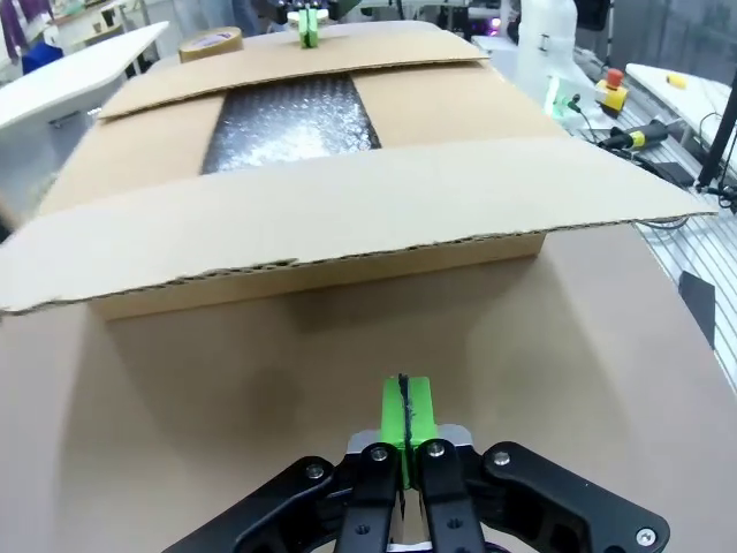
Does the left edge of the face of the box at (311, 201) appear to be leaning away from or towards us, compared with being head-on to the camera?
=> Away
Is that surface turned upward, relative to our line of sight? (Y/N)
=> Y
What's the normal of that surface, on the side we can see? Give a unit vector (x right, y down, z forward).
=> x=-0.08, y=-0.85, z=-0.52
